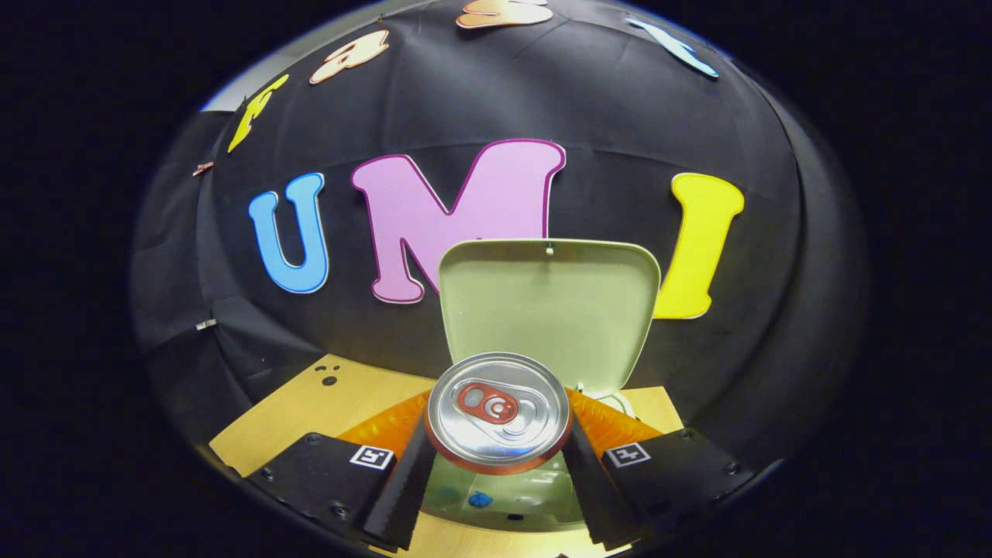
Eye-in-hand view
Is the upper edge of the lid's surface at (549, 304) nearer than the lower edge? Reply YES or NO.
YES
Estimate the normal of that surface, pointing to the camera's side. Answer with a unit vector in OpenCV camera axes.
(-0.21, 0.34, -0.92)
